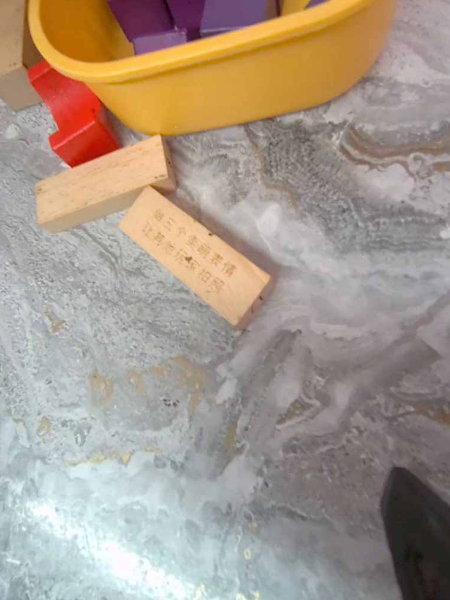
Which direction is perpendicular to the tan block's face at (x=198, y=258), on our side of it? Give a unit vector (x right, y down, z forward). (-0.22, -0.20, -0.96)
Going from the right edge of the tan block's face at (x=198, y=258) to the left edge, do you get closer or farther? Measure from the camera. farther
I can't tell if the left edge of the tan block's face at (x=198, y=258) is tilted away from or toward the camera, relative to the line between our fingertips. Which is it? away
